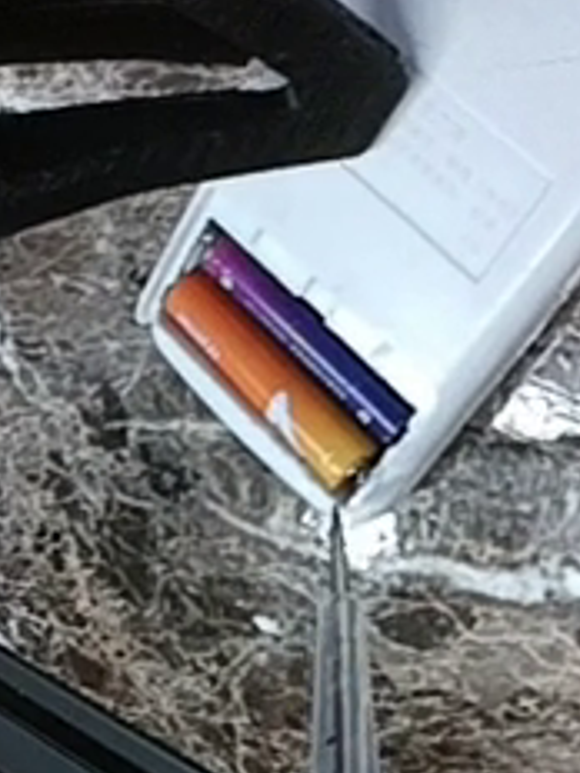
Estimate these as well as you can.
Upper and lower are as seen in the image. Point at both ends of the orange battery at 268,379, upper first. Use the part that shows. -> 177,284 and 358,474
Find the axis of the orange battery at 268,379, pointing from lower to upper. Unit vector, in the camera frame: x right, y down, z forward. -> [-0.66, -0.69, 0.31]
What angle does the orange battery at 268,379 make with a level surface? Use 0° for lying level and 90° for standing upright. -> 2 degrees
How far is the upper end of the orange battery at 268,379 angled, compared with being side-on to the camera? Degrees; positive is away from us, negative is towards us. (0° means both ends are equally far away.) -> 19
